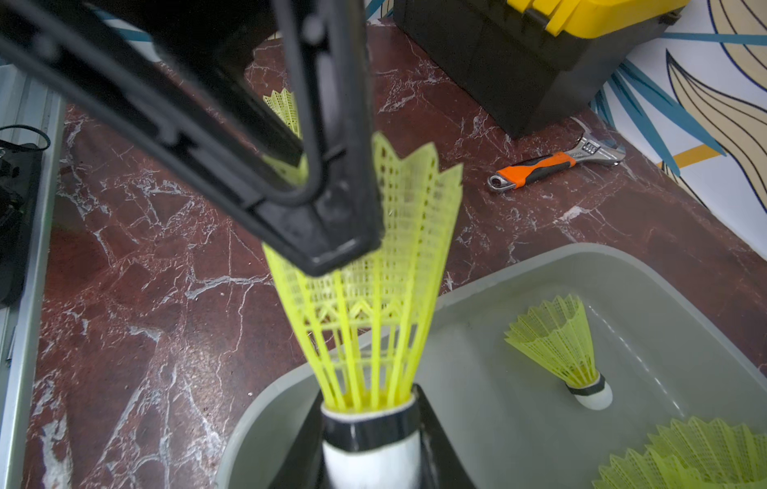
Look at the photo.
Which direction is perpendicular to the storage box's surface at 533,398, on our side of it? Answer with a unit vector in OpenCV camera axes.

x=0.07, y=-0.46, z=-0.89

